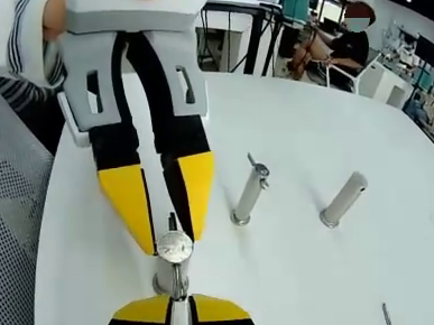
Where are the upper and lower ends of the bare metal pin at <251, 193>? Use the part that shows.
<265, 161> and <236, 224>
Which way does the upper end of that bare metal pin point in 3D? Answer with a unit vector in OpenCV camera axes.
(0.20, -0.74, -0.64)
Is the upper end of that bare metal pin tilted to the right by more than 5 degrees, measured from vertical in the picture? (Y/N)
Y
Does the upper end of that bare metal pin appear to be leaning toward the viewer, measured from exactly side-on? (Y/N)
Y
